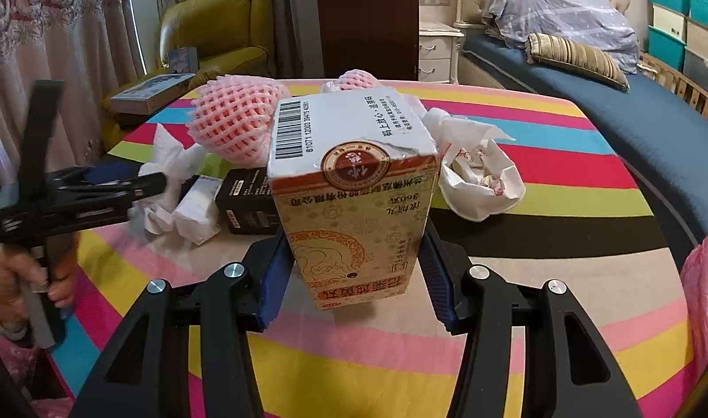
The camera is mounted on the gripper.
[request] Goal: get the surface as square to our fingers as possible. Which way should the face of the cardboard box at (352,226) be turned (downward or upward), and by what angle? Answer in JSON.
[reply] {"turn": "up", "degrees": 21}
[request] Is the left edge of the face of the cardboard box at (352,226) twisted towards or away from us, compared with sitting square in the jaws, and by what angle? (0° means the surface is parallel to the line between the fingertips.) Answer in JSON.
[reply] {"direction": "towards", "degrees": 11}
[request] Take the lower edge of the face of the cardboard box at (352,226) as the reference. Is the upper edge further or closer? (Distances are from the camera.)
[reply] Closer
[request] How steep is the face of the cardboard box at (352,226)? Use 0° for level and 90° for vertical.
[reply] 87 degrees
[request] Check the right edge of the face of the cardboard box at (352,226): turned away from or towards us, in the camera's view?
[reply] Away
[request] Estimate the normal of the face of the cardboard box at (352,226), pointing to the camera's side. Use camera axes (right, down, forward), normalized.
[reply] x=0.18, y=0.72, z=-0.67
